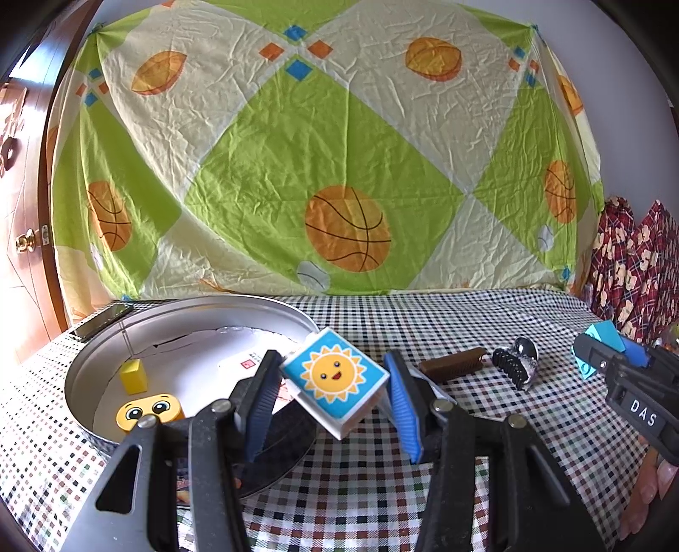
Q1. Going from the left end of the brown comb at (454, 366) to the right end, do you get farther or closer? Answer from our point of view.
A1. Farther

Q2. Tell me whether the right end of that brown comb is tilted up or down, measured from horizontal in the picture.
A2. Up

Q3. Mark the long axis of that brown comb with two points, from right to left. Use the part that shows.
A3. (490, 355) and (418, 375)

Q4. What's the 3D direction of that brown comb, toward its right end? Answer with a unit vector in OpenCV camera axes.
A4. (0.96, -0.04, 0.28)

